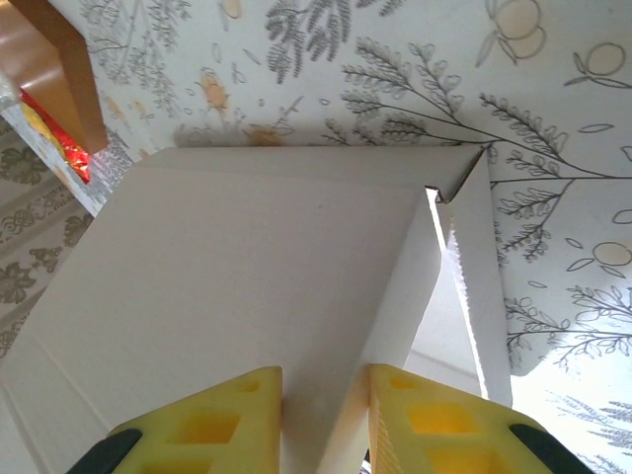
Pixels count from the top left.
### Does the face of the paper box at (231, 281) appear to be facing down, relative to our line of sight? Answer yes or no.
no

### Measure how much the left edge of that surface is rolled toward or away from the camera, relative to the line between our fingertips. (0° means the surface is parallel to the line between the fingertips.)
32° away from the camera

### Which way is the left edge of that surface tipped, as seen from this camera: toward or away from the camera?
away from the camera

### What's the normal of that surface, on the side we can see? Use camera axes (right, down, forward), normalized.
x=-0.55, y=-0.42, z=-0.72

